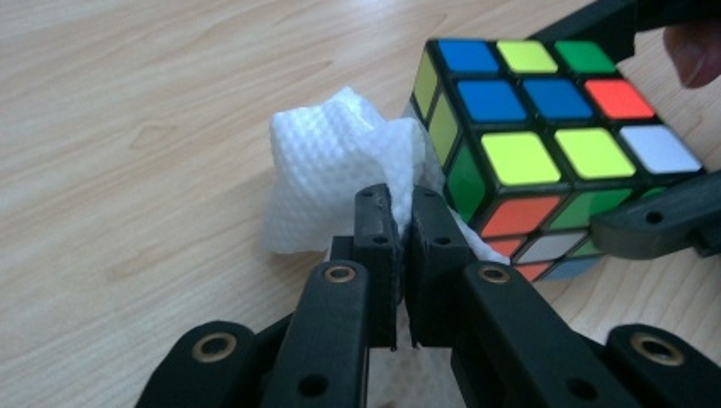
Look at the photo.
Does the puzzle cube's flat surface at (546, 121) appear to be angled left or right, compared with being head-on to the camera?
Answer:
right
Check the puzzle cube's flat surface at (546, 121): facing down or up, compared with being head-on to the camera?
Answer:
up
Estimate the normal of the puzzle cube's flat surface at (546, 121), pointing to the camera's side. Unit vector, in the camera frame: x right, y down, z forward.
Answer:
(0.11, -0.56, -0.82)
